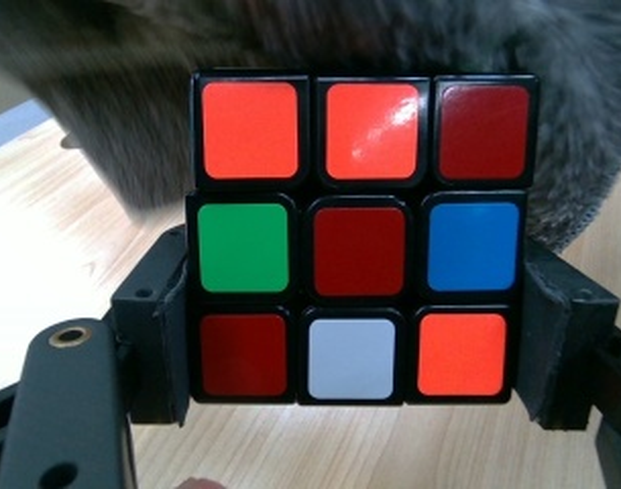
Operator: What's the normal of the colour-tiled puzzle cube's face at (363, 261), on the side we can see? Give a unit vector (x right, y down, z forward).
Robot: (0.00, 0.15, -0.99)
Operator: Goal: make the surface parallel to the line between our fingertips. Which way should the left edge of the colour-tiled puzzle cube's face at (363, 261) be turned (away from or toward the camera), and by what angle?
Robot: Turn it toward the camera by 2 degrees
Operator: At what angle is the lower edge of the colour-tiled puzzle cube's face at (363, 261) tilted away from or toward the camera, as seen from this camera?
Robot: Away by 11 degrees
